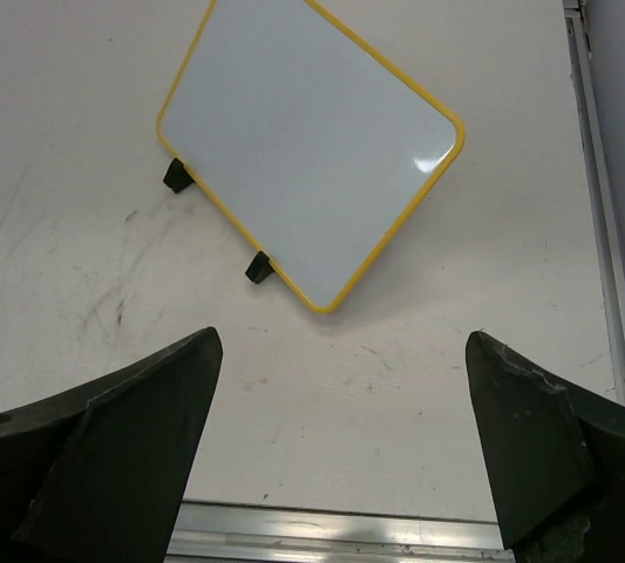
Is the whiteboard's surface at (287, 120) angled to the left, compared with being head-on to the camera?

yes

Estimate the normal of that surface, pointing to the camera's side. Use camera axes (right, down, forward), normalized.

[-0.52, 0.13, -0.84]

